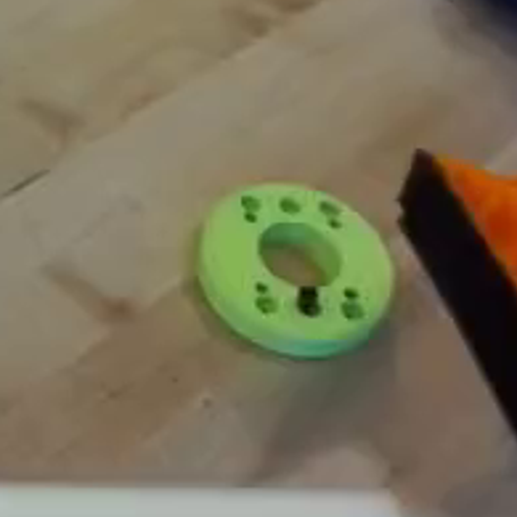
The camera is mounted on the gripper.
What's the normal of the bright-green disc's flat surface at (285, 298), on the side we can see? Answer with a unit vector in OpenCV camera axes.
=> x=0.25, y=-0.56, z=-0.79
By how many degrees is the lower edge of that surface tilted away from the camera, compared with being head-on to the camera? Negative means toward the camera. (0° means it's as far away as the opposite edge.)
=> -34
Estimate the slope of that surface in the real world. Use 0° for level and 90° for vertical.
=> 1 degree
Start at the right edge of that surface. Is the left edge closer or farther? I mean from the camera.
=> Closer
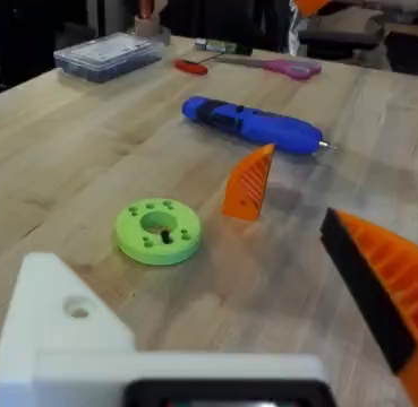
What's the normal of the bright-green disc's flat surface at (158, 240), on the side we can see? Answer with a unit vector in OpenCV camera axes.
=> x=0.09, y=-0.79, z=-0.61
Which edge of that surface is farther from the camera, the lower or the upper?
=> The upper edge
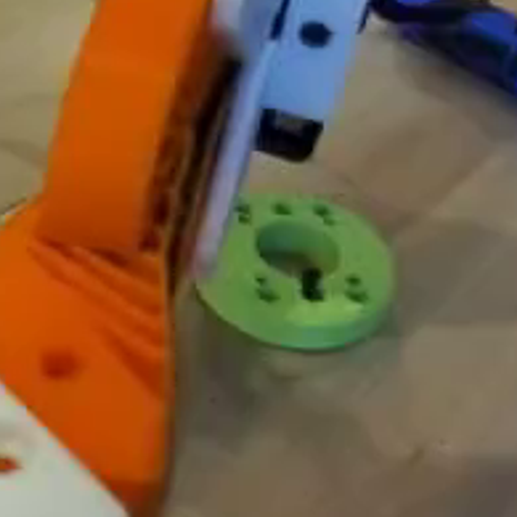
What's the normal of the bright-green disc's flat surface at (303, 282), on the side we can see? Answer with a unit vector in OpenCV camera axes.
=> x=0.20, y=-0.74, z=-0.65
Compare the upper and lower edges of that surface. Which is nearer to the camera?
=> The lower edge
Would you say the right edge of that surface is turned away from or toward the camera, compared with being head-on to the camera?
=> Away from the camera
